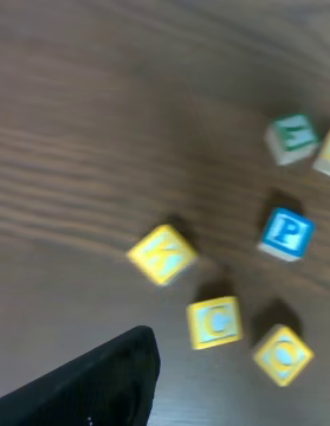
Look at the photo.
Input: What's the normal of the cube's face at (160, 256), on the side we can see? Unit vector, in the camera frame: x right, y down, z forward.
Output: x=-0.12, y=-0.21, z=-0.97
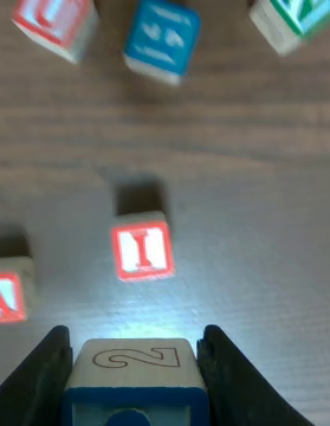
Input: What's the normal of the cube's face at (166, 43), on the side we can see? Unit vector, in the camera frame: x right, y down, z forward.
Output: x=0.04, y=0.17, z=-0.98
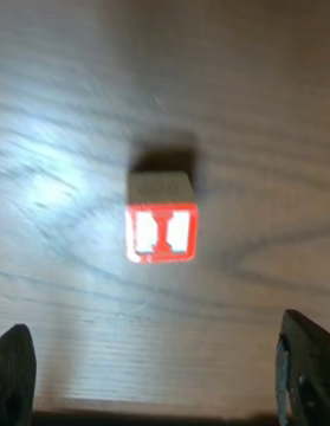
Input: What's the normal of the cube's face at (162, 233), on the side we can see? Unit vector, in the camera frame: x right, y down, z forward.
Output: x=0.12, y=0.53, z=-0.84
